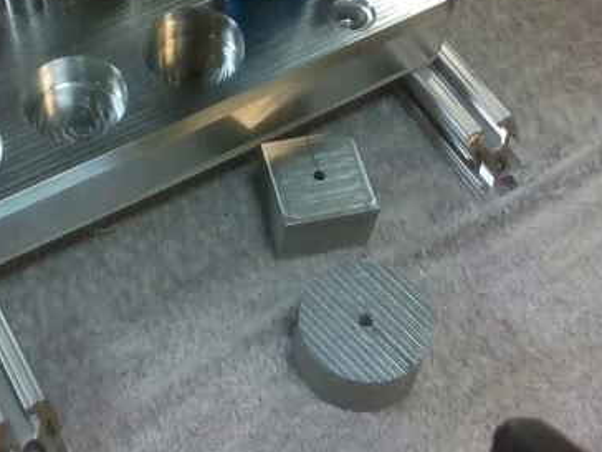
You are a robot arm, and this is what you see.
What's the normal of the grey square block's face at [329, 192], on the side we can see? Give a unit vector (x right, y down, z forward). x=0.11, y=-0.49, z=-0.86
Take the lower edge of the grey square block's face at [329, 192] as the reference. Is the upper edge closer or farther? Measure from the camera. Farther
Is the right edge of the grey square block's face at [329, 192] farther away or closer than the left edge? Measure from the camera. Farther away
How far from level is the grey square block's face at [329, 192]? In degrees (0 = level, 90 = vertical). 1 degree
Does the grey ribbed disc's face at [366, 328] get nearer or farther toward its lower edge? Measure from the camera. Nearer
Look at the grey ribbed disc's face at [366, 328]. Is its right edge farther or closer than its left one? Farther
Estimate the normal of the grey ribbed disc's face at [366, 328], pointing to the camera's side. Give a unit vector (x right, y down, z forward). x=0.07, y=-0.50, z=-0.86
